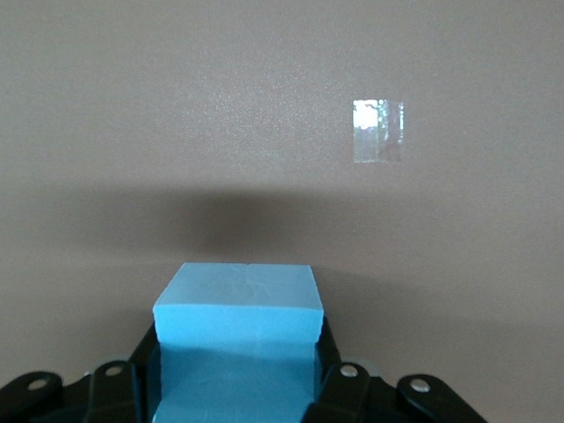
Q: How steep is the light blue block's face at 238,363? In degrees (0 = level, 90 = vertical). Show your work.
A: Normal (right, down, forward): [0.05, 0.20, -0.98]
Up: [0.05, 0.13, -0.99]
Result: 4°.
